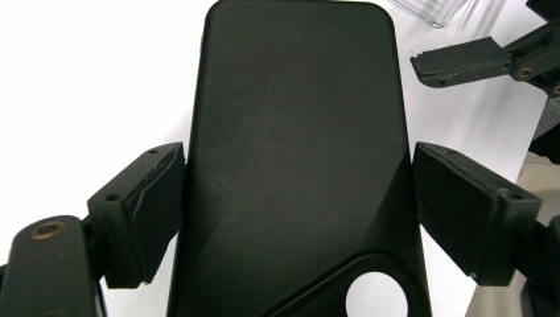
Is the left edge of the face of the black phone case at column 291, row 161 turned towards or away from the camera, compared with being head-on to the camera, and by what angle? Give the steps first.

Normal (right, down, forward): x=0.01, y=-0.29, z=-0.96
Result: Towards by 3 deg

